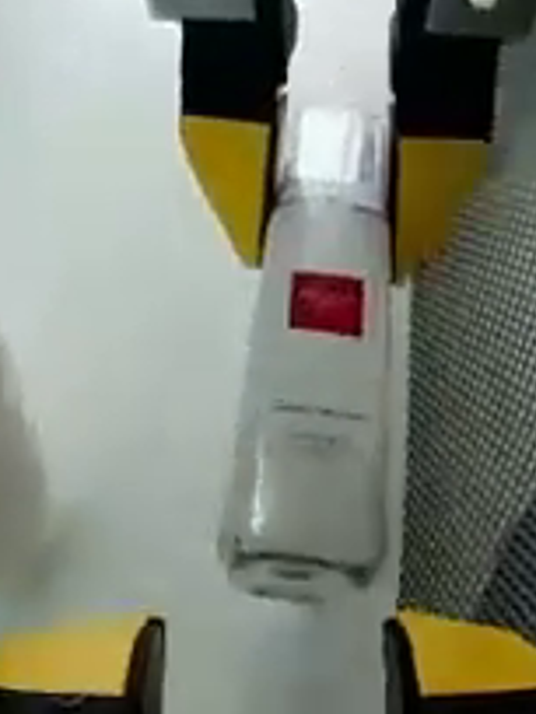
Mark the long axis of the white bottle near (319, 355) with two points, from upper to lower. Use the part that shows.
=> (333, 110) and (300, 600)
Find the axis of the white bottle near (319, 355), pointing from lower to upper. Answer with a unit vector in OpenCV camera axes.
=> (0.09, -0.83, 0.55)
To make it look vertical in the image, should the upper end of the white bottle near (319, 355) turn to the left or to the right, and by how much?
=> Turn it to the left by 4°
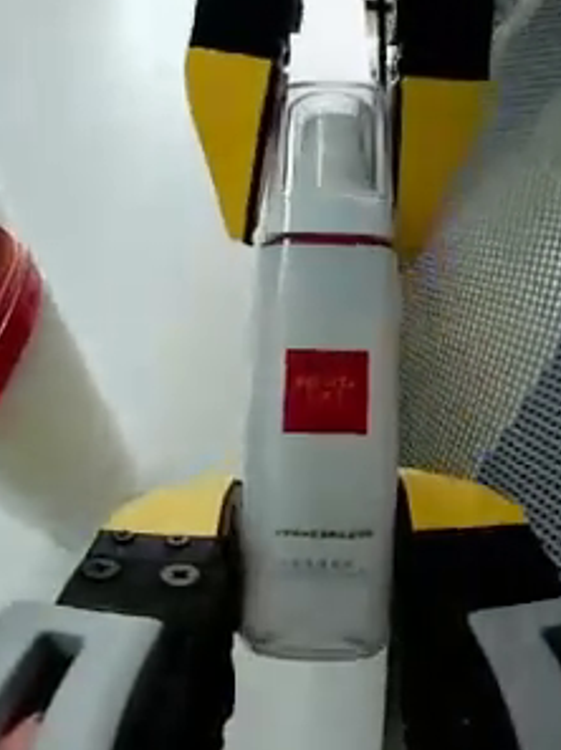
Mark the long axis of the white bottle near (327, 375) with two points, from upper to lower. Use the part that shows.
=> (332, 87) and (315, 659)
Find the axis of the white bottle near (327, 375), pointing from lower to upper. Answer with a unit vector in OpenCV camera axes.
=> (0.05, -0.98, 0.18)
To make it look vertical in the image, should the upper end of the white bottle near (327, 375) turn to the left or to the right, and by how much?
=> Turn it to the left by 2°
